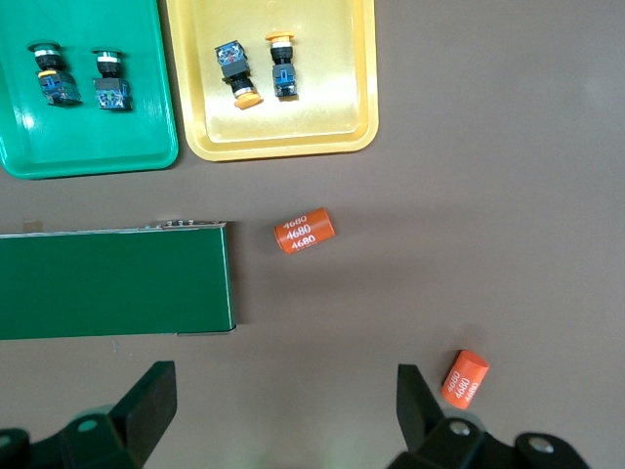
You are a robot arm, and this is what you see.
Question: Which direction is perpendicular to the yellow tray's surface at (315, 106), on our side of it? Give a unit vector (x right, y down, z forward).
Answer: x=-0.01, y=0.22, z=-0.98

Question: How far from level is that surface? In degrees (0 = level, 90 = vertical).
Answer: 0°

